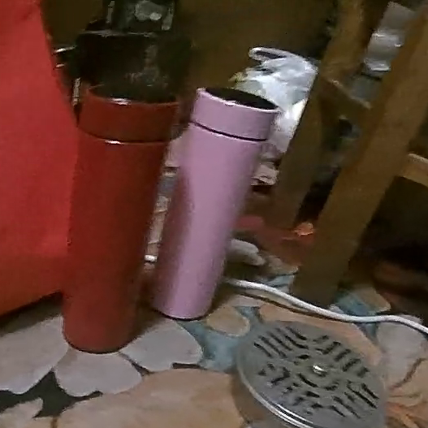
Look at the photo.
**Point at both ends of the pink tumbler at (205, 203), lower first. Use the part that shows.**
(172, 319) and (242, 91)

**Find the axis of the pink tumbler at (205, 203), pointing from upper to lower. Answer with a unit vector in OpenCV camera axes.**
[-0.25, 0.87, 0.43]

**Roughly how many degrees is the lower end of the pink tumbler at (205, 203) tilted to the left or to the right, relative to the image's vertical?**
To the left by 17°

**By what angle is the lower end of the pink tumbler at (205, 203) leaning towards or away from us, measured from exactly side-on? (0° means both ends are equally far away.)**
Away from us by 26°

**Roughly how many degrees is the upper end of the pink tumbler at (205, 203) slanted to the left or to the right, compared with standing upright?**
To the right by 1°

